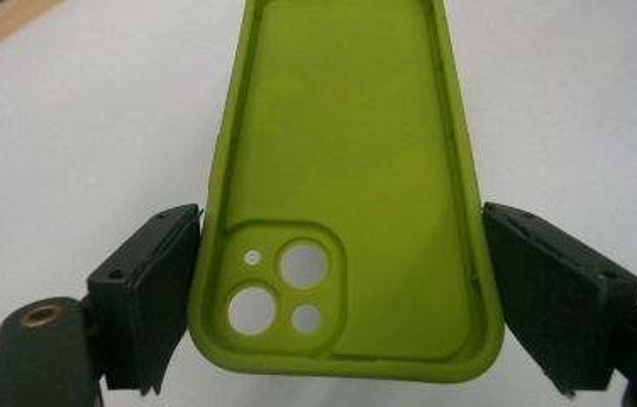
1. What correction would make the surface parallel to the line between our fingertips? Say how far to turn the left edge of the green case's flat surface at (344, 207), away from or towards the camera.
Turn it 2 degrees towards the camera
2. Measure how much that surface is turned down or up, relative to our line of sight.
27 degrees up
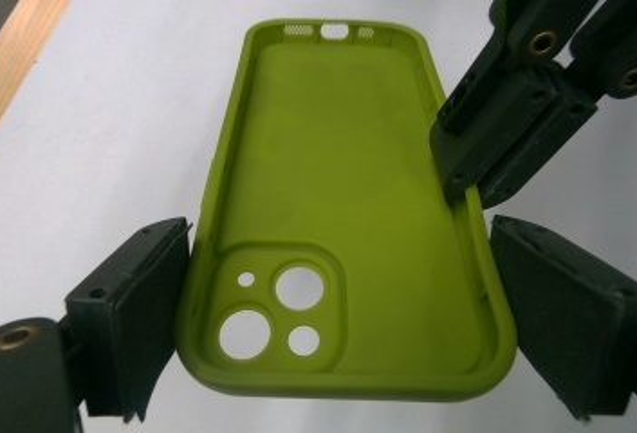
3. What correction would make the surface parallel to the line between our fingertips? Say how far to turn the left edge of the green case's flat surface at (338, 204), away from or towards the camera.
Turn it 1 degree towards the camera
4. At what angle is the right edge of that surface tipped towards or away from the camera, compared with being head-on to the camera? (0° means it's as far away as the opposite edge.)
5 degrees away
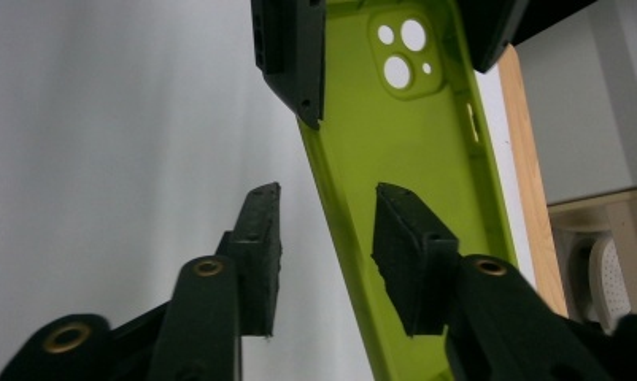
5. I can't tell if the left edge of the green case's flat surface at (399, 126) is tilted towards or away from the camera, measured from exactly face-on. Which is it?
Towards
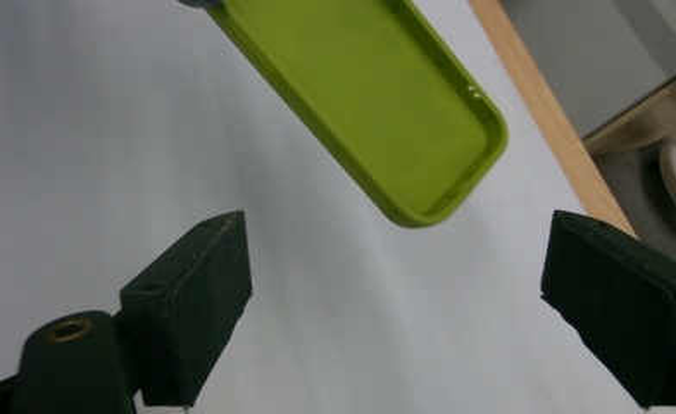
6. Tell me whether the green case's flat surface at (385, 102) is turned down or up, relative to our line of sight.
Up
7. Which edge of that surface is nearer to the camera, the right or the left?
Left
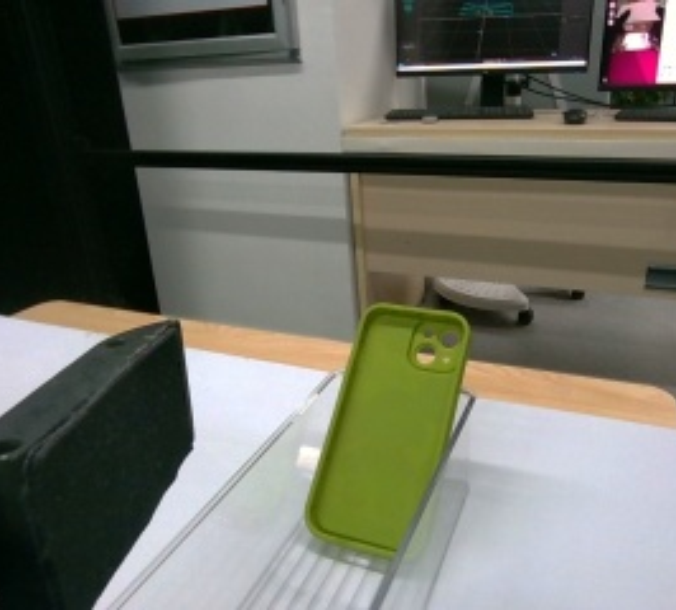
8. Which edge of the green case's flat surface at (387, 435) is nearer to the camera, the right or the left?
Right
